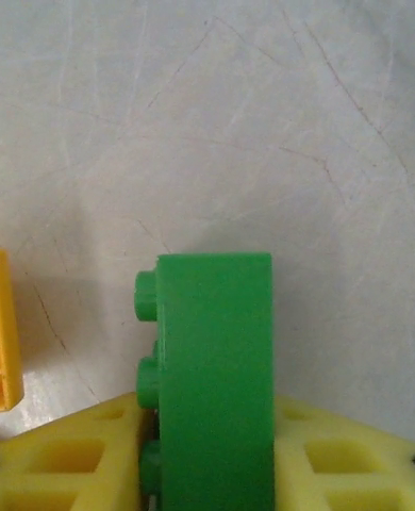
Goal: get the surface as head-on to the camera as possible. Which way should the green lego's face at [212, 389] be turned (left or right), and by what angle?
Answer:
turn it 1° right
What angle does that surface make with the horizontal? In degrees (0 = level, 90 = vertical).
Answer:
2°
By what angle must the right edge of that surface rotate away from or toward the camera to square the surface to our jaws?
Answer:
turn it 2° away from the camera
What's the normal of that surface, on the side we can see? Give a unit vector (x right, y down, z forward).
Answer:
(-0.02, -0.01, -1.00)
